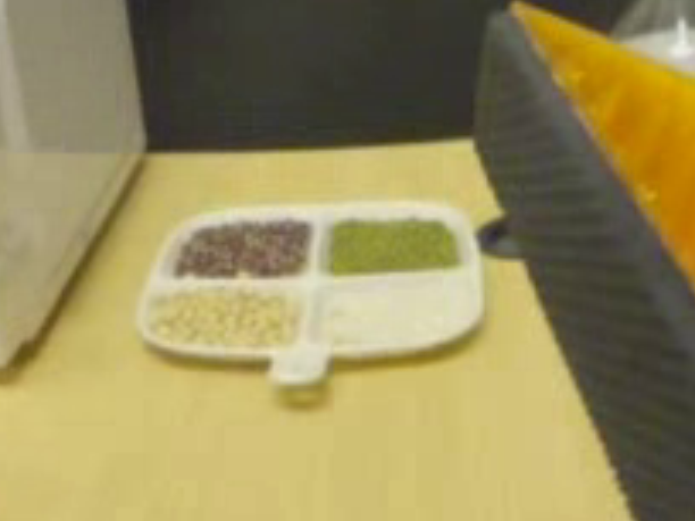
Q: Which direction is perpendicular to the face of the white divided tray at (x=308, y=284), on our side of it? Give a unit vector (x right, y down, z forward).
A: [-0.05, -0.83, -0.56]
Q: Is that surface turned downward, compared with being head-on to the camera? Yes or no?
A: no
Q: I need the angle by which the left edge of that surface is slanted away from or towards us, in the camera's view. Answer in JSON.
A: {"direction": "away", "degrees": 5}
